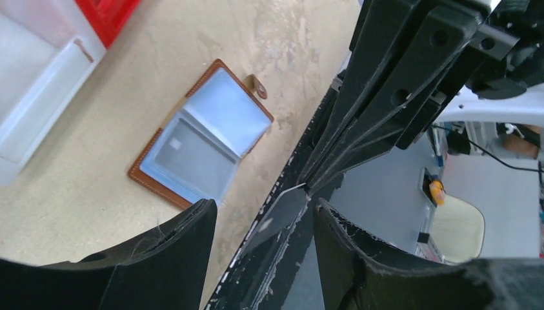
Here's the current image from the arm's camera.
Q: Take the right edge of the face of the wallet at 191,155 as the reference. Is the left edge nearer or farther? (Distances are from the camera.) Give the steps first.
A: Normal (right, down, forward): [0.67, -0.06, -0.74]
Result: Nearer
